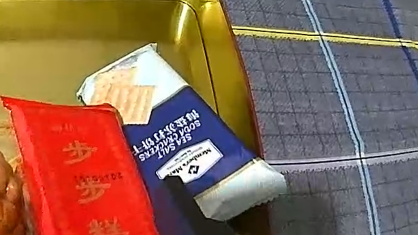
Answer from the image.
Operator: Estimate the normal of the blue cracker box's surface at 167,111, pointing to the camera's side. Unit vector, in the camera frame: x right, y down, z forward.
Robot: (-0.15, -0.60, -0.78)
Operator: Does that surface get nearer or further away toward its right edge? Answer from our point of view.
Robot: Nearer
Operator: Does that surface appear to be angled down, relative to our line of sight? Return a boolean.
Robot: False
